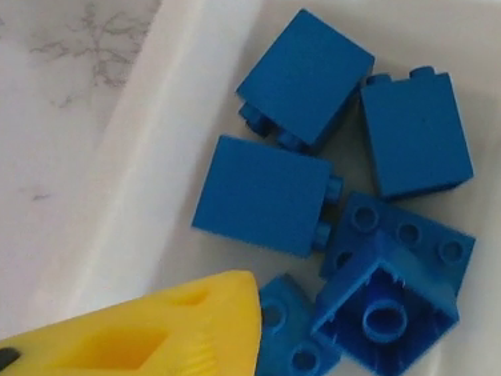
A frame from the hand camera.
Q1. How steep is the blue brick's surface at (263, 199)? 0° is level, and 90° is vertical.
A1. 1 deg.

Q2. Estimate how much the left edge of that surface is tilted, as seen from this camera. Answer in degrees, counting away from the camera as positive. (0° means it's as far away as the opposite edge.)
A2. 9

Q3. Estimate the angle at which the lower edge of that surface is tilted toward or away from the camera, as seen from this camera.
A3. 5 deg toward.

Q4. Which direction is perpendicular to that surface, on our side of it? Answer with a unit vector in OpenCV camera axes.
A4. (-0.17, -0.11, -0.98)

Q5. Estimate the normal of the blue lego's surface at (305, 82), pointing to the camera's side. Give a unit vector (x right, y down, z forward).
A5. (-0.16, -0.11, -0.98)

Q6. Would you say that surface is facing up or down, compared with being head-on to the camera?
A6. Up.

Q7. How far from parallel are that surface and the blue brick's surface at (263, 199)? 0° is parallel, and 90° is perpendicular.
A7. 1 deg.

